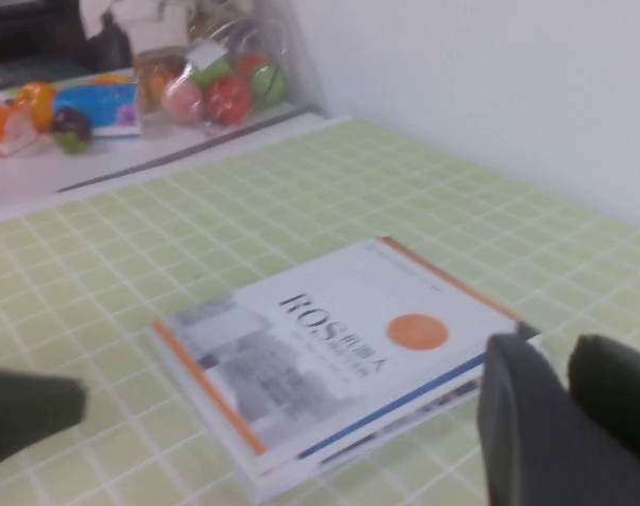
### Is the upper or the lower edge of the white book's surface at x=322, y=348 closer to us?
Lower

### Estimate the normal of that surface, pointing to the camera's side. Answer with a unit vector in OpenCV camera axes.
[0.00, -0.86, -0.51]

